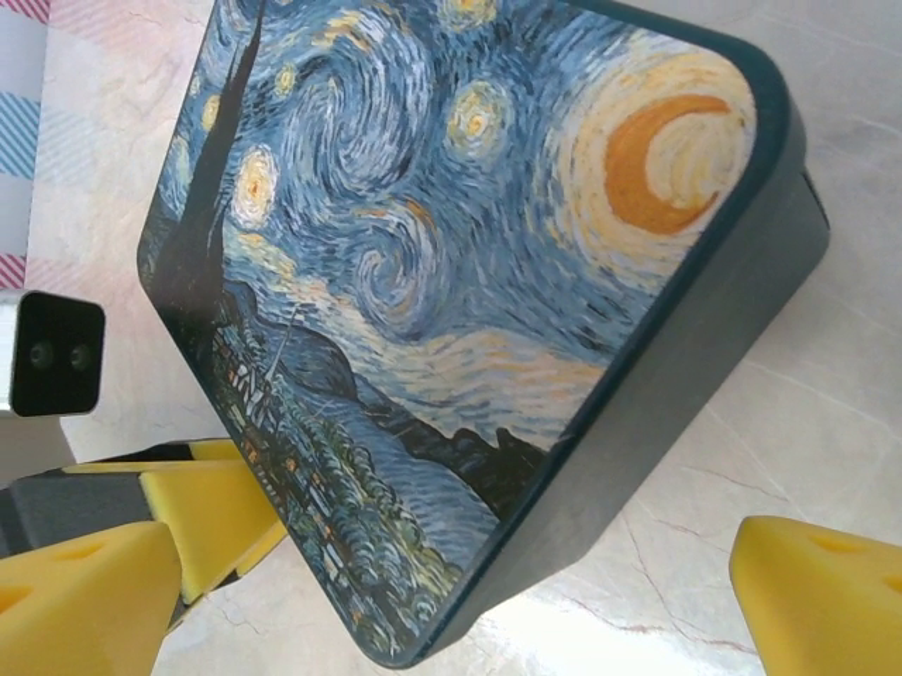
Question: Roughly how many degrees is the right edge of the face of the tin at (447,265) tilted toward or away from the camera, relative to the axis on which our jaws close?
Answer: 39° toward

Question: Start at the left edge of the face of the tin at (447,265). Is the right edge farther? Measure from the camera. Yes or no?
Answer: no

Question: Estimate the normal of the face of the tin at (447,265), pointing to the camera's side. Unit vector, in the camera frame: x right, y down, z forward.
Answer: (-0.63, -0.04, -0.77)

